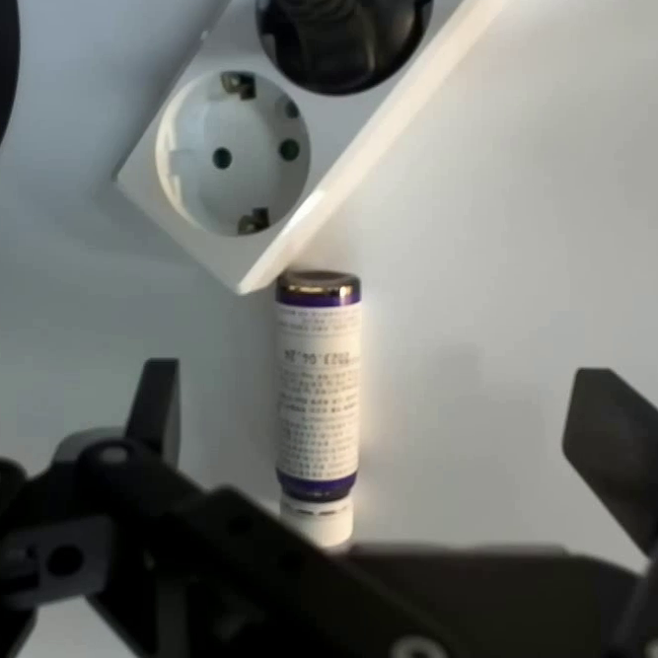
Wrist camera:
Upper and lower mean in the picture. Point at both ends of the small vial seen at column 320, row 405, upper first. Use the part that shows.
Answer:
column 320, row 271 and column 319, row 546
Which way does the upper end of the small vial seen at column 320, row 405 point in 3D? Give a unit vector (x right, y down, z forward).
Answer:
(0.01, -0.97, -0.26)
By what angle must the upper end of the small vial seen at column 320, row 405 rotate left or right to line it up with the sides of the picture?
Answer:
0 degrees.
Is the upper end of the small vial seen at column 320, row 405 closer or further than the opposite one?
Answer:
Closer.
